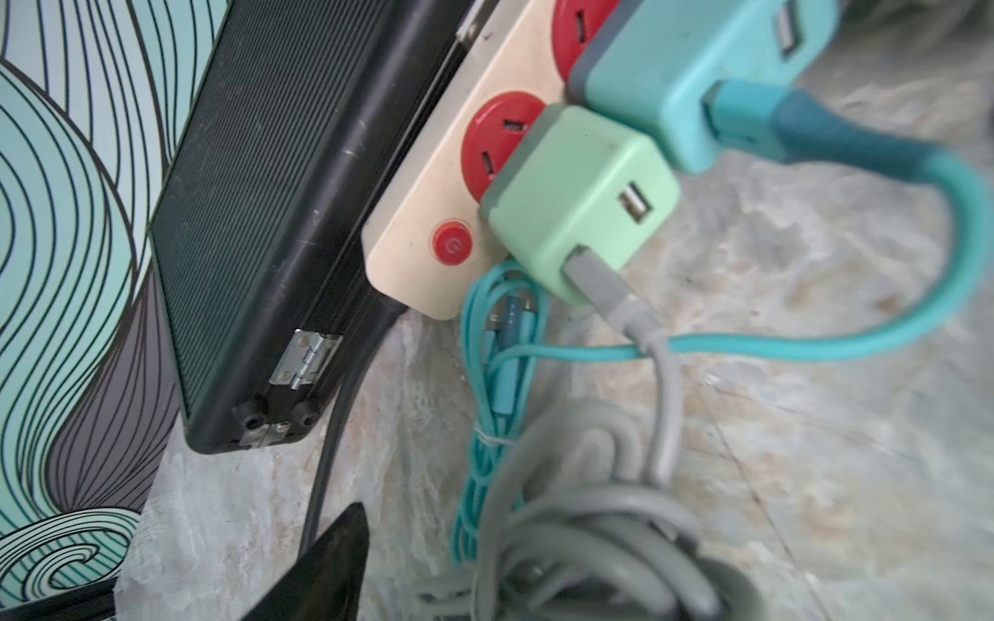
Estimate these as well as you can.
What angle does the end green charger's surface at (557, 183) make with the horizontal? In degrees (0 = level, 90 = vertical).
4 degrees
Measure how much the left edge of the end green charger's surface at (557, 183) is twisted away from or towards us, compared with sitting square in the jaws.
away by 35 degrees
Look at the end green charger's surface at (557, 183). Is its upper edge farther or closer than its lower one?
farther
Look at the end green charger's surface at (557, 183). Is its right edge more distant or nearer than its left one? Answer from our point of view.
nearer
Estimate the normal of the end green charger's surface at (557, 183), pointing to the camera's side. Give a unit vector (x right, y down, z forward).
x=-0.57, y=-0.19, z=-0.80
